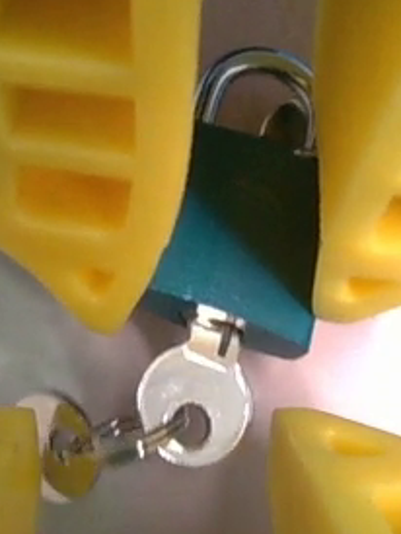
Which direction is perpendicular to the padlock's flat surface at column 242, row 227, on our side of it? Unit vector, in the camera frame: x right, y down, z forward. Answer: (0.20, -0.35, -0.91)
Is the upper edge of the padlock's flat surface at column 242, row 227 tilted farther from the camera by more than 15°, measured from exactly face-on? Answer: yes
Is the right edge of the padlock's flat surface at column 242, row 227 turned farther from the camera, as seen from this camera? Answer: yes
